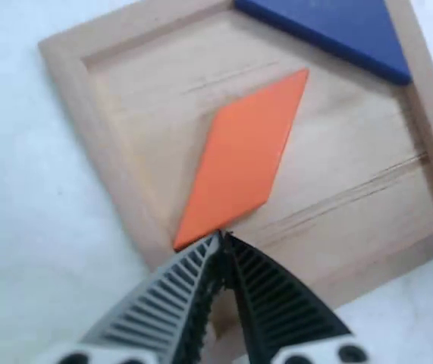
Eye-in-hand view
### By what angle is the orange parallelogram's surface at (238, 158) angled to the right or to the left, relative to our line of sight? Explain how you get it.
Normal (right, down, forward): x=-0.01, y=0.02, z=-1.00
Result: right by 3°

